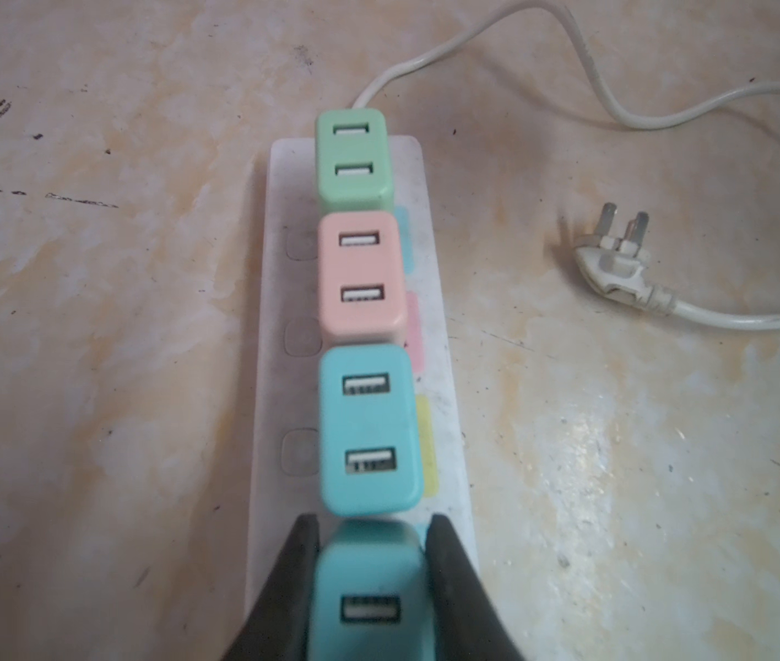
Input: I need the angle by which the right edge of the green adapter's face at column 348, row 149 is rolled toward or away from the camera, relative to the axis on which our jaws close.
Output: 0°
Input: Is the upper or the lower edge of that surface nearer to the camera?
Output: Lower
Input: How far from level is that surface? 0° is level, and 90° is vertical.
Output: 2°
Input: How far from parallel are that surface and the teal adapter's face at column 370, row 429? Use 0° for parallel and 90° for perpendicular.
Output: 0°
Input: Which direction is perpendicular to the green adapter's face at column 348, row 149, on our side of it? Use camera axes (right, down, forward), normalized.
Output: (0.04, -0.39, -0.92)
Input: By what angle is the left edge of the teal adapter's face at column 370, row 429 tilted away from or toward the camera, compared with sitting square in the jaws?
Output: 0°
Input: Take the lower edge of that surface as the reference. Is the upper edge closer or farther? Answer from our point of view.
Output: Farther
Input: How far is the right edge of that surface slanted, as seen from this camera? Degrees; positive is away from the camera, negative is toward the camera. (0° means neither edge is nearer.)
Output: 0
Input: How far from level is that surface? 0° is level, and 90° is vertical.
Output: 2°
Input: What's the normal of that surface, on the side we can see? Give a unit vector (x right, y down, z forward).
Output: (0.05, -0.39, -0.92)
